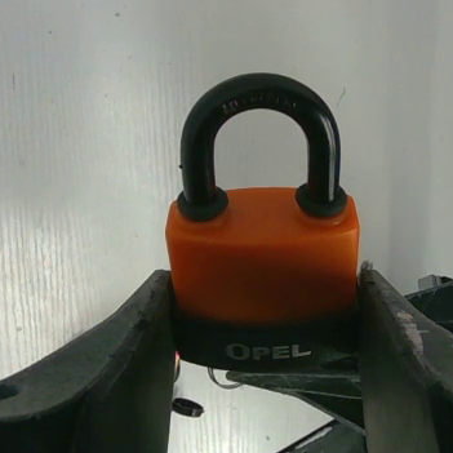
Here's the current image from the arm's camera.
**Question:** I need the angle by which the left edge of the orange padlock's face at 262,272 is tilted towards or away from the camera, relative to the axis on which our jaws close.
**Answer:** 0 degrees.

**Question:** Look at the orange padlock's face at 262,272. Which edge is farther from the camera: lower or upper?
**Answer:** Lower.

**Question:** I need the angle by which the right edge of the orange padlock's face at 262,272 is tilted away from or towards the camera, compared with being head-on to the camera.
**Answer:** Towards by 1 degree.

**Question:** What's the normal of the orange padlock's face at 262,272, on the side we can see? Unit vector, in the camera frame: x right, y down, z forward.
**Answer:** [-0.08, 0.47, -0.88]

